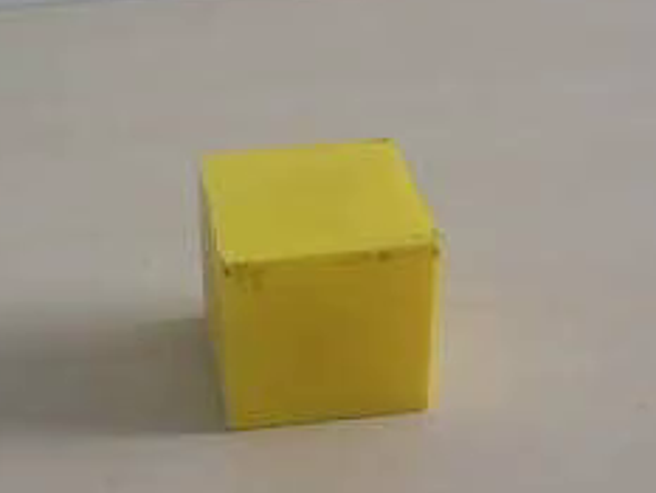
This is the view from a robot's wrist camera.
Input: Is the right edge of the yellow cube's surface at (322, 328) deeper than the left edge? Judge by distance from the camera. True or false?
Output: True
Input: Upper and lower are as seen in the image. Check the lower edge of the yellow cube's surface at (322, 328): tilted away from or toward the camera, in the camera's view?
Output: Away from the camera
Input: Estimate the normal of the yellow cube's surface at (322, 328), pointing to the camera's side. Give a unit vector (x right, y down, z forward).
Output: (0.17, 0.56, -0.81)
